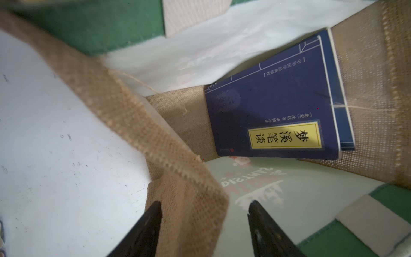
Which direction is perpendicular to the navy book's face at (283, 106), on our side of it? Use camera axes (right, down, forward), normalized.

[-0.70, 0.23, -0.68]

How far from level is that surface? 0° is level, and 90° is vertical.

59 degrees

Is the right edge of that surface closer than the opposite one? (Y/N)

Y

